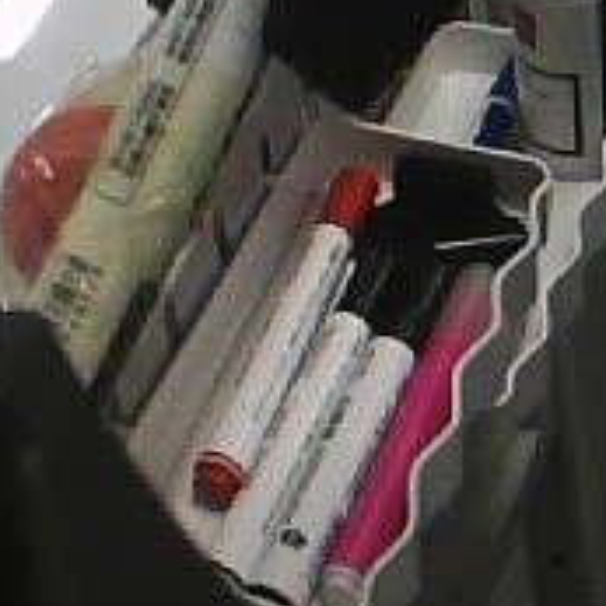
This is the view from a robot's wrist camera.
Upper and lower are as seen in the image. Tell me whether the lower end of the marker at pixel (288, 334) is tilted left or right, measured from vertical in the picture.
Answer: left
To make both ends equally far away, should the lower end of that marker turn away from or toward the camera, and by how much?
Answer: turn it away from the camera by 41°
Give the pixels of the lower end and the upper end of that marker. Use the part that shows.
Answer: (209, 506) and (365, 168)
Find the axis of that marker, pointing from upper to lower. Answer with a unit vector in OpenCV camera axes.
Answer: x=-0.33, y=0.68, z=-0.66
